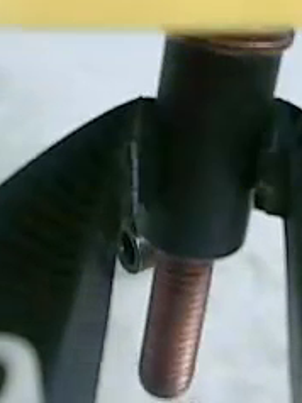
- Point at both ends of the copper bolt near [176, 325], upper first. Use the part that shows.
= [187, 258] and [164, 397]
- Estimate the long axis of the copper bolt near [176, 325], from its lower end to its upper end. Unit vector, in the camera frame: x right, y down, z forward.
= (0.11, -0.82, -0.56)
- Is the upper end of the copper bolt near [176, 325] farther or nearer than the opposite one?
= nearer
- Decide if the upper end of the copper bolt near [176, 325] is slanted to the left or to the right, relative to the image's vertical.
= to the right
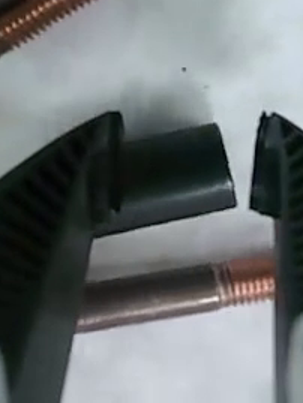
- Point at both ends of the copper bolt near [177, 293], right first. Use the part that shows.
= [278, 274] and [75, 313]
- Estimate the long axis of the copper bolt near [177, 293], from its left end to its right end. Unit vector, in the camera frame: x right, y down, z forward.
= (0.99, -0.16, 0.06)
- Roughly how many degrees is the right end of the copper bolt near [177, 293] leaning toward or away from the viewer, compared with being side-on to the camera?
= away from the viewer by 5°
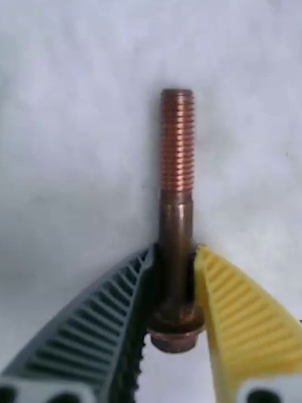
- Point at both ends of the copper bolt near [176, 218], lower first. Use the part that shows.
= [175, 352] and [178, 89]
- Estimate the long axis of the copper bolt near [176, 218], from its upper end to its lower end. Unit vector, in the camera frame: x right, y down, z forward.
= (0.01, 0.95, 0.31)
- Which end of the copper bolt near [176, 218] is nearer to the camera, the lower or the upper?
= the upper end
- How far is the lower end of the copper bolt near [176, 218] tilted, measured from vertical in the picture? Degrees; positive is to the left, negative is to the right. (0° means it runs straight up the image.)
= 1
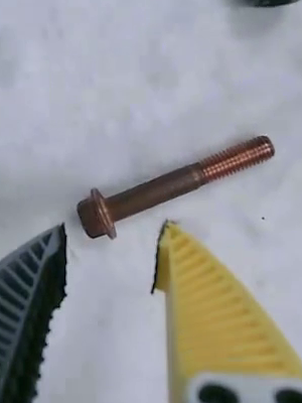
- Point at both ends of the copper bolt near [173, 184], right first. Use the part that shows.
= [272, 143] and [81, 223]
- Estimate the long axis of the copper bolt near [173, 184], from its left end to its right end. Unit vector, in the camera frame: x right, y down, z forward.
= (0.92, -0.39, -0.06)
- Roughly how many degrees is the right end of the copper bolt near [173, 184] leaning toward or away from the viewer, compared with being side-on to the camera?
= 0°
